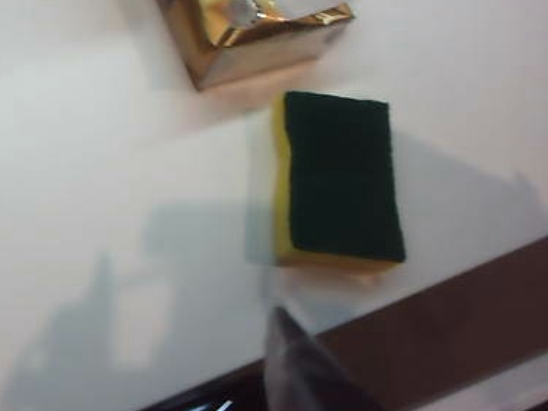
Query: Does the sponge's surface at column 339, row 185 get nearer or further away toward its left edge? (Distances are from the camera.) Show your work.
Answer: Normal (right, down, forward): x=0.38, y=-0.27, z=-0.89
Result: nearer
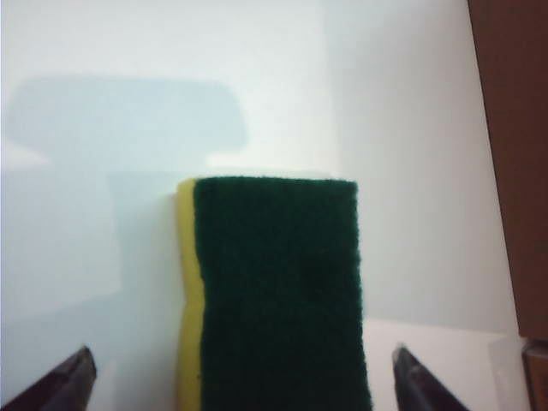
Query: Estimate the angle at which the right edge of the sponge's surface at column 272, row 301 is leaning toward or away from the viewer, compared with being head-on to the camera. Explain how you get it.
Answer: Normal (right, down, forward): x=0.48, y=-0.10, z=-0.87
Result: away from the viewer by 29 deg
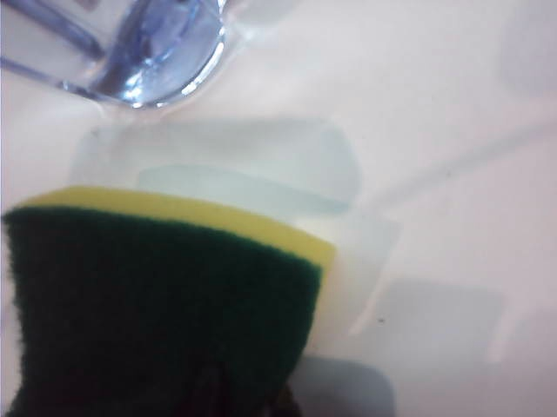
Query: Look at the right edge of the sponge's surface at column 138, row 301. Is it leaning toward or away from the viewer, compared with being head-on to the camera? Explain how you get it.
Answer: Normal (right, down, forward): x=-0.32, y=-0.05, z=-0.95
Result: toward the viewer
